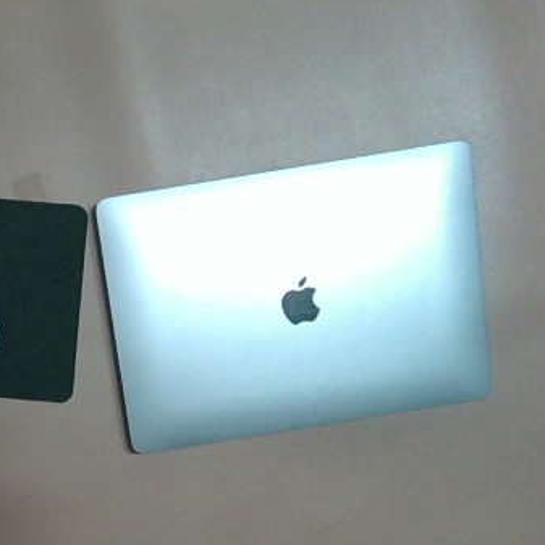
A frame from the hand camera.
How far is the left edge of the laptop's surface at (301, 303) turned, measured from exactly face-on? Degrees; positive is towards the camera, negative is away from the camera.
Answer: 21
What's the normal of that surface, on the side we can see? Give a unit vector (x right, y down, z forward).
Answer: x=0.33, y=-0.03, z=-0.94
